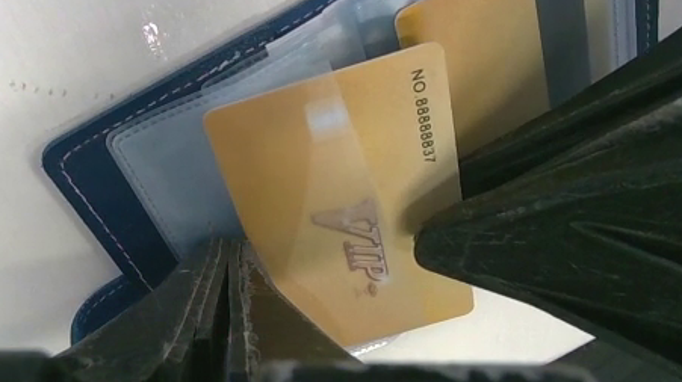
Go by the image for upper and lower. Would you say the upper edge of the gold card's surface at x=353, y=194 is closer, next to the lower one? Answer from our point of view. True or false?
true
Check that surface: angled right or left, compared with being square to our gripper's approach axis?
right
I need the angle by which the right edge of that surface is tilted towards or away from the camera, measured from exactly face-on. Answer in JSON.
{"direction": "away", "degrees": 18}
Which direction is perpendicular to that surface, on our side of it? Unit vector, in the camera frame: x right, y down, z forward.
(0.25, 0.50, -0.83)
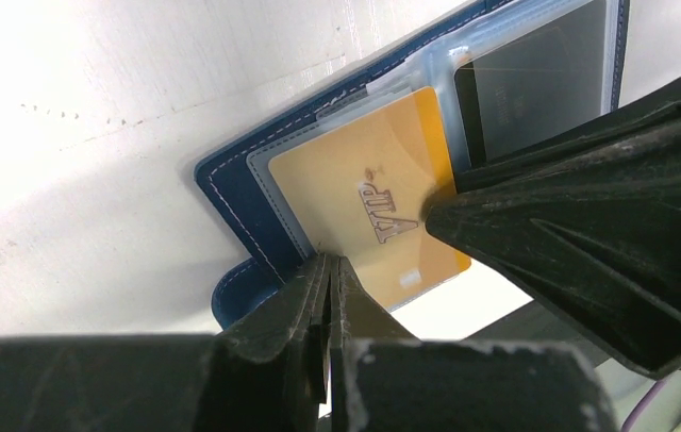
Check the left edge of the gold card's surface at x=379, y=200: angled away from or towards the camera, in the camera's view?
towards
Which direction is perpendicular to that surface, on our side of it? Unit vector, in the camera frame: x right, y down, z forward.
(0.26, 0.56, -0.79)
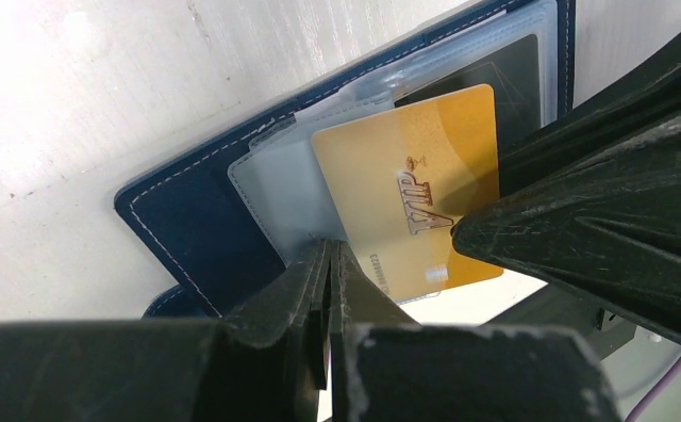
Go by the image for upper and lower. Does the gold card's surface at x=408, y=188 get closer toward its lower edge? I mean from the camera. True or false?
false
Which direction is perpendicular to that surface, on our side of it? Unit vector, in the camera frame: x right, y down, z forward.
(0.03, 0.59, -0.81)
